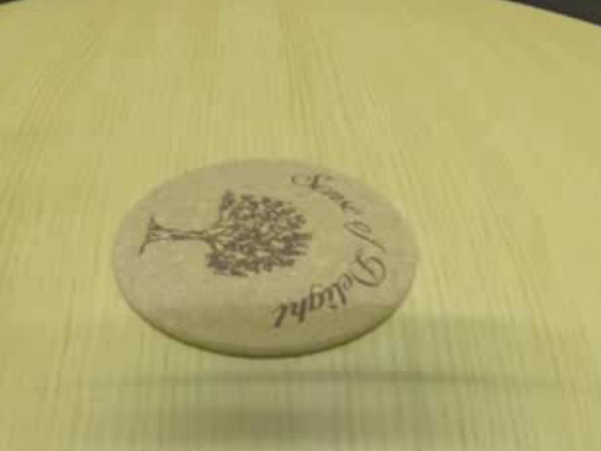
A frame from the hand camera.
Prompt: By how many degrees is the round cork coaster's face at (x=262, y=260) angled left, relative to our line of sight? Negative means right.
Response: 0

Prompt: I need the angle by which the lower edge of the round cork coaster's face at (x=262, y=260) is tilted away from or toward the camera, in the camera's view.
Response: Toward by 41°.

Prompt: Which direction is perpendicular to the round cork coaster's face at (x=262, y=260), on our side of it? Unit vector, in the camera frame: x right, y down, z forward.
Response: [0.06, -0.71, -0.70]

